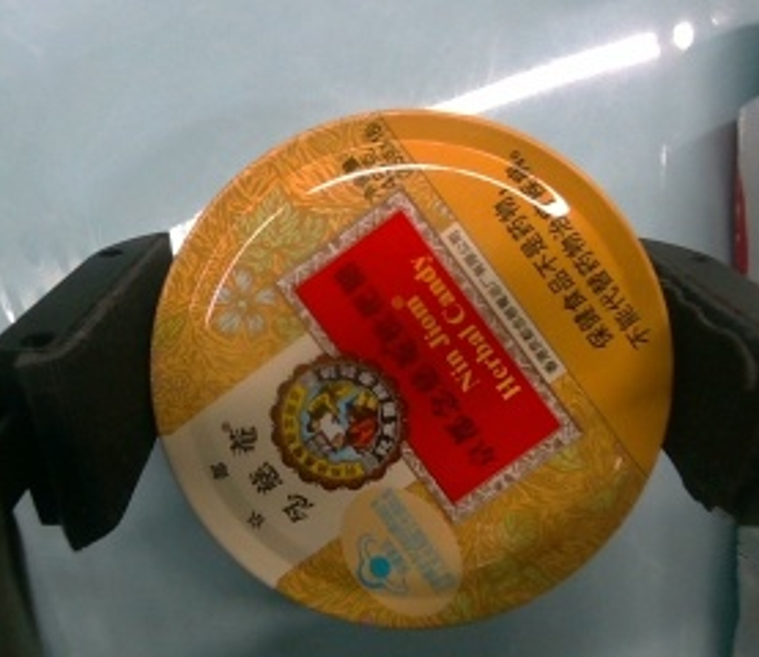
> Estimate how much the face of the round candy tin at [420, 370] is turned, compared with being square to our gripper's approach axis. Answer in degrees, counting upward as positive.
15
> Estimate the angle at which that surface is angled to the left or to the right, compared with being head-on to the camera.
to the right by 4°
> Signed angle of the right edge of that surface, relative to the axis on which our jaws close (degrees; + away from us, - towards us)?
-2
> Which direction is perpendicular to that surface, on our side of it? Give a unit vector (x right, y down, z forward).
(0.00, 0.05, -1.00)
